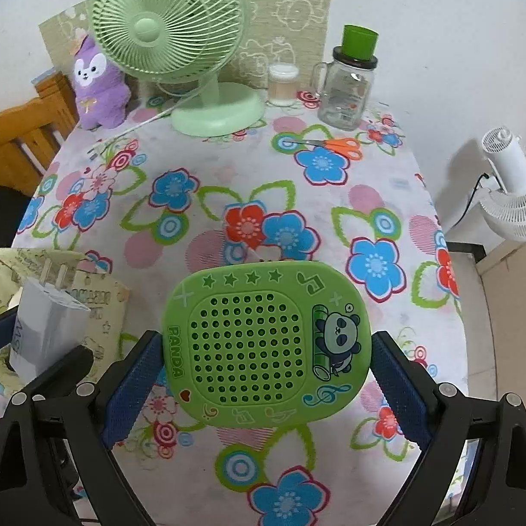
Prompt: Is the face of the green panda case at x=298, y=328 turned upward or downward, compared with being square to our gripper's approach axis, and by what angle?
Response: up by 26°

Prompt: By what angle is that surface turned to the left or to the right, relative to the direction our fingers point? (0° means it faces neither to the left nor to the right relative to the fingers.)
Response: left by 1°

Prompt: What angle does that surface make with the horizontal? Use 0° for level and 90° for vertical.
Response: 13°

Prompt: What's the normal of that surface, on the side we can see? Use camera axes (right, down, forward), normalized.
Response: (-0.03, -0.20, -0.98)

